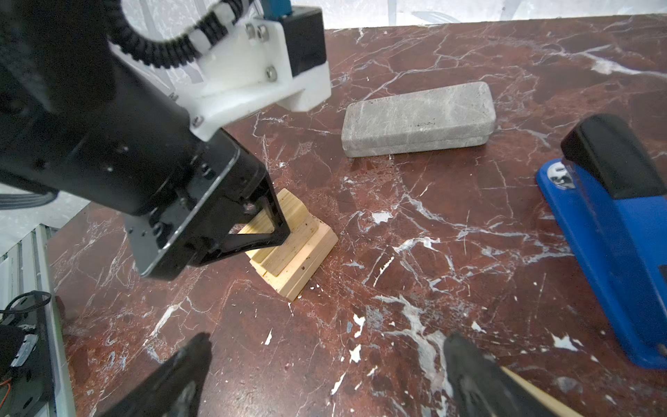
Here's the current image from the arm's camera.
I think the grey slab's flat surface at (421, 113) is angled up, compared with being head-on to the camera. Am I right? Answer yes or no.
yes
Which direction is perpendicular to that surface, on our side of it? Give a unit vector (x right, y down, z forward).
(-0.29, -0.53, -0.79)
